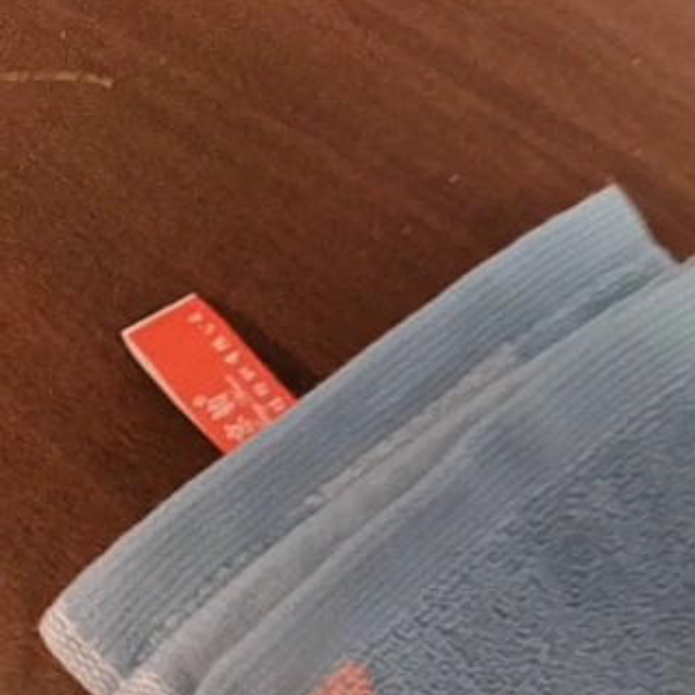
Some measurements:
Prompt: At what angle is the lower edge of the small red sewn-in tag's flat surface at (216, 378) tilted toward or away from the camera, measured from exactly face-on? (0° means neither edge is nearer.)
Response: toward by 33°

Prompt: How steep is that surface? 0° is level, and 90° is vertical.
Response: 14°

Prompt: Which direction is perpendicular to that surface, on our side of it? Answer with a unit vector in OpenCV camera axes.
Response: x=-0.03, y=-0.57, z=-0.82

